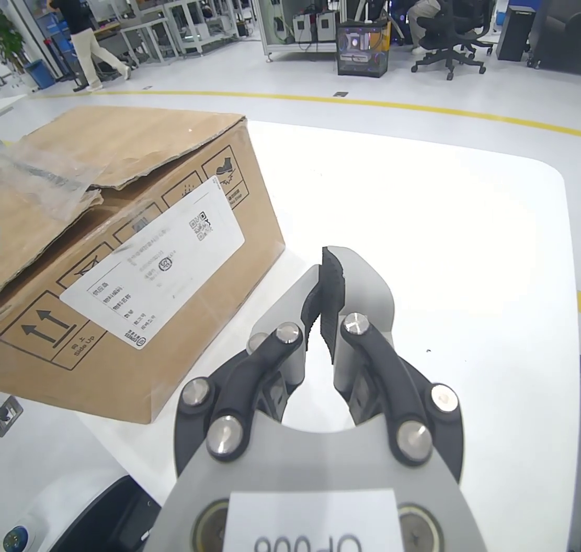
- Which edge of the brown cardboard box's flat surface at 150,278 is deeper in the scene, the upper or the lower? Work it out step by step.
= Normal (right, down, forward): (0.82, 0.34, -0.46)
Result: The lower edge
